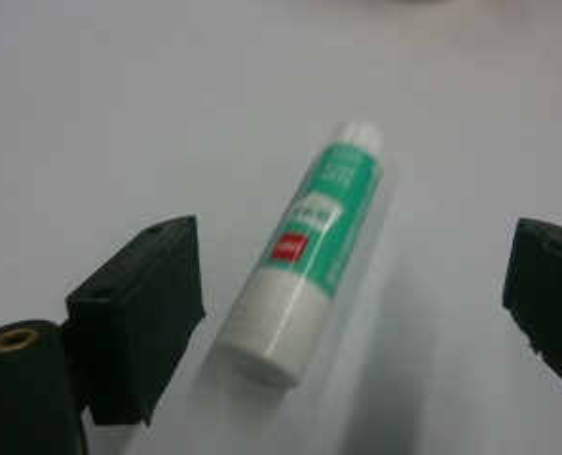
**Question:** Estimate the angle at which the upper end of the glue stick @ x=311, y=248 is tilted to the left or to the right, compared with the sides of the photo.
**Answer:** Right by 23°

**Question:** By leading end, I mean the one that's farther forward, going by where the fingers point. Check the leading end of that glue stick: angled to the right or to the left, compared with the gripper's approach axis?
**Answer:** Right

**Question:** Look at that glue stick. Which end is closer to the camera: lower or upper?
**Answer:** Lower

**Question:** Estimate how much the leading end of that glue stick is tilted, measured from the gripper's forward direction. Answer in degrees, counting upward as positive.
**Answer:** 39

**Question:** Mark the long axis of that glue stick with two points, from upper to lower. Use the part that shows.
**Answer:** x=365, y=121 and x=255, y=378

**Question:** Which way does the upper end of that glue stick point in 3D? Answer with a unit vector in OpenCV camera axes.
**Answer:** (0.38, -0.78, 0.50)

